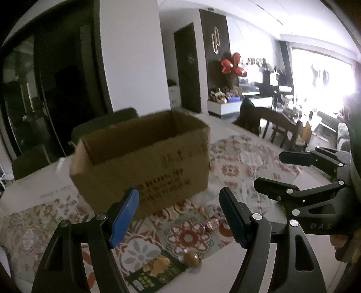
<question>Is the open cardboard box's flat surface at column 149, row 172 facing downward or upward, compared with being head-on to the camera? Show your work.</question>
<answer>Normal (right, down, forward): x=0.46, y=0.45, z=-0.77
Result: down</answer>
